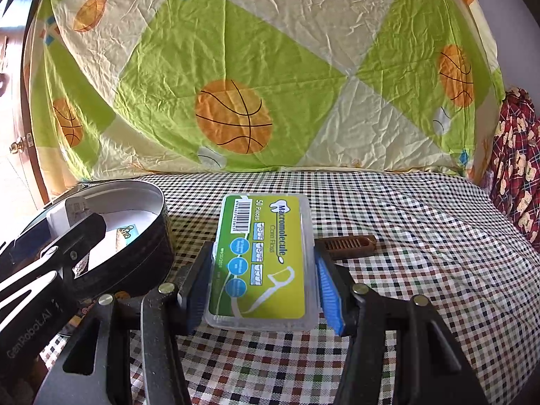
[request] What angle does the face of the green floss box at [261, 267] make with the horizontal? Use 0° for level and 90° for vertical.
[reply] 24 deg
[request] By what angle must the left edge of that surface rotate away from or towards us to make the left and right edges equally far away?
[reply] turn it 3 deg towards us
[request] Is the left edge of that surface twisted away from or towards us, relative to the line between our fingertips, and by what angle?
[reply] 3 deg away
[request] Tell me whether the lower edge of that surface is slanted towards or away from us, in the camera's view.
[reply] towards
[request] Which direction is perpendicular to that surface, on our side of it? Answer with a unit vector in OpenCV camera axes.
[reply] (-0.01, -0.59, -0.80)
